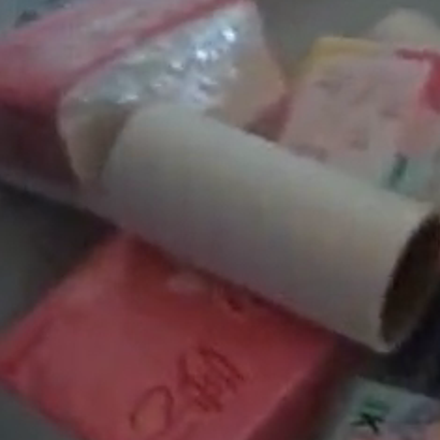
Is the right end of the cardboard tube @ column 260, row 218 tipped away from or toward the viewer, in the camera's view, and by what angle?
26° toward the viewer.
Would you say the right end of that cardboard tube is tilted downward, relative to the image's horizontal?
Yes.
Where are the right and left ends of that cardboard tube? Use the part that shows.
column 419, row 293 and column 102, row 142
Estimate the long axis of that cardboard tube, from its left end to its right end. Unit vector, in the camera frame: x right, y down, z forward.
(0.80, 0.39, -0.45)
